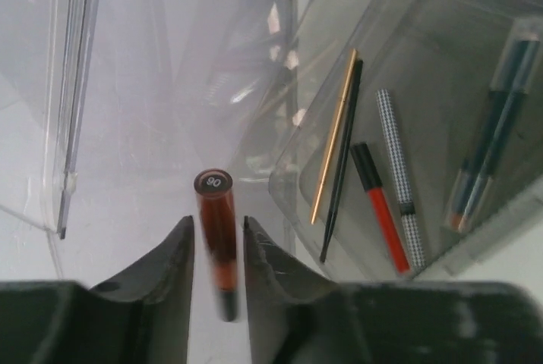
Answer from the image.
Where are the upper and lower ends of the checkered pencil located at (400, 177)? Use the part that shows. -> (381, 89) and (419, 268)
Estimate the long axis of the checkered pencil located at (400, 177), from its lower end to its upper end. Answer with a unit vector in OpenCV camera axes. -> (-0.15, -0.98, 0.12)
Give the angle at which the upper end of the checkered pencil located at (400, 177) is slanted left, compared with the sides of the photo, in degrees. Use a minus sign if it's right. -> 12
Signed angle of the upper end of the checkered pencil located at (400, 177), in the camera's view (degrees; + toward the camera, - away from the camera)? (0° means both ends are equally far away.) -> -4
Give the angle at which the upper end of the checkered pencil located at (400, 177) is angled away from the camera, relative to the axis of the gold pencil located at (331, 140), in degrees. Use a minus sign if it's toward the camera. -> 14
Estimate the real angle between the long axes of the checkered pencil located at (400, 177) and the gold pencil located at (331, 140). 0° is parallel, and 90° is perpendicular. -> 30°
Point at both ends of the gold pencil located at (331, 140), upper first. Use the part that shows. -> (355, 49) and (310, 223)
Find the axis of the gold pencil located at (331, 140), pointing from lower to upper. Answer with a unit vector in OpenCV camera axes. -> (0.20, -0.94, -0.26)
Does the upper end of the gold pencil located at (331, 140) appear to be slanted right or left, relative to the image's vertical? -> right
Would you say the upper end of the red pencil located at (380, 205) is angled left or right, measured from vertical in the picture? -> left
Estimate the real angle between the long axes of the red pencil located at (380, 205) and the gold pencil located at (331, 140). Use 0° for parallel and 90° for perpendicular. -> 38°
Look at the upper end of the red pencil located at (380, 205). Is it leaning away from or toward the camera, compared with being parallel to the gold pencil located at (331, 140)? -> away
